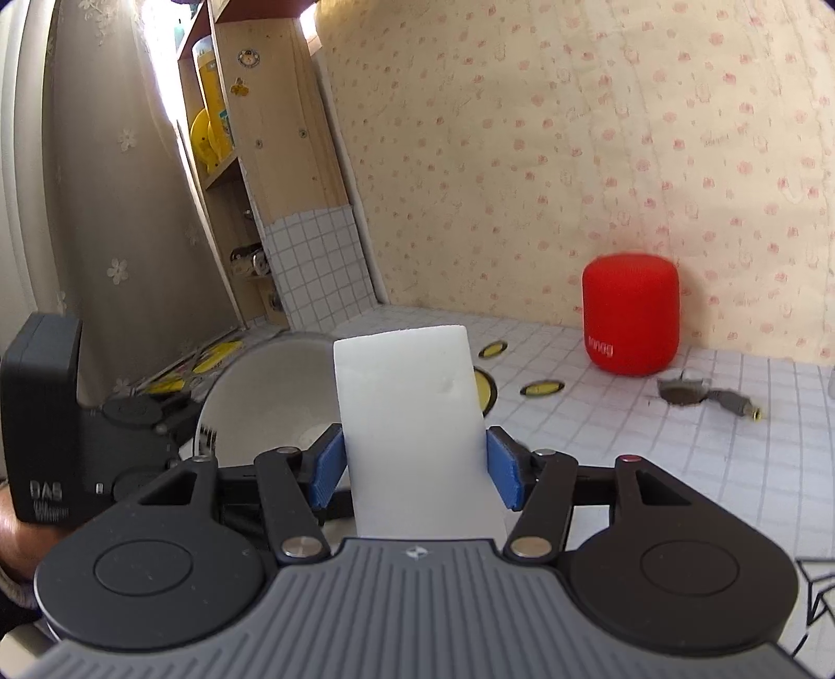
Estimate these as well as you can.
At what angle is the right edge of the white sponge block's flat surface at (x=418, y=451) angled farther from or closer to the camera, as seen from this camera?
0 degrees
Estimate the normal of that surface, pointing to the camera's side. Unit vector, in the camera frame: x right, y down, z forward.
x=0.00, y=-0.26, z=-0.97
